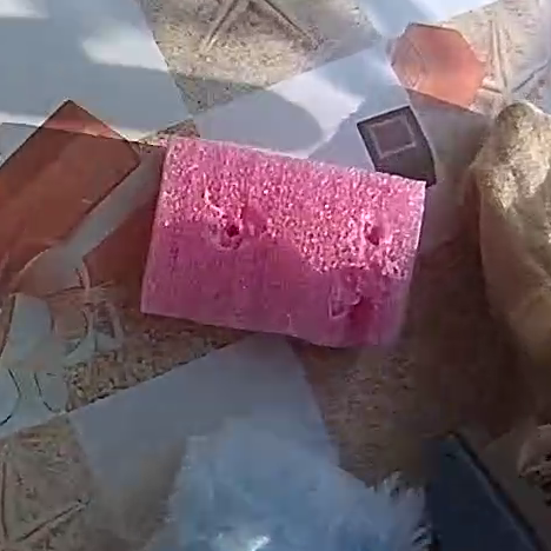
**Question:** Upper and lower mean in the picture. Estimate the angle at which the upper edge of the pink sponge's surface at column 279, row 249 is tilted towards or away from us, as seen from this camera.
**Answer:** Towards us by 2°.

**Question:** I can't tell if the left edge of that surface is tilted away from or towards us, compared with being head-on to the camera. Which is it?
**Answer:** Towards us.

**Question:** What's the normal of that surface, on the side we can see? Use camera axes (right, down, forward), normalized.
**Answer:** [0.14, 0.07, -0.99]

